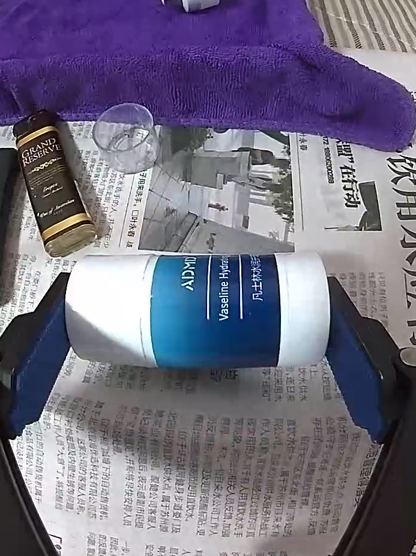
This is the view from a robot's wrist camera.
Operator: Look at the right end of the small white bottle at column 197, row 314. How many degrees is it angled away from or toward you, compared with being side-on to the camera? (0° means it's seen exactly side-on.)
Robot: toward me by 7 degrees
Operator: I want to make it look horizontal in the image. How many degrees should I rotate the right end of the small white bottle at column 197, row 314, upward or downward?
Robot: turn it upward by 1 degree
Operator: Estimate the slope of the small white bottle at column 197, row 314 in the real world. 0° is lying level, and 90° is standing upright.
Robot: 2 degrees
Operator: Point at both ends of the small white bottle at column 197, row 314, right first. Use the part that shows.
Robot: column 329, row 310 and column 65, row 306
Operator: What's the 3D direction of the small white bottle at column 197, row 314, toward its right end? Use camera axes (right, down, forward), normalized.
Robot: x=1.00, y=0.00, z=-0.08
